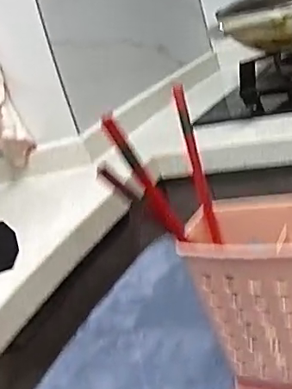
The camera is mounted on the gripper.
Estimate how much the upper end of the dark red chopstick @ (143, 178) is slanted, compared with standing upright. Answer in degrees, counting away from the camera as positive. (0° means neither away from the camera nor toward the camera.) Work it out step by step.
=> Ends: upper (105, 115); lower (183, 242)
Axis, lower to upper (right, down, forward): x=-0.52, y=-0.81, z=-0.25
Up: x=-0.35, y=-0.87, z=-0.35
Result: 6
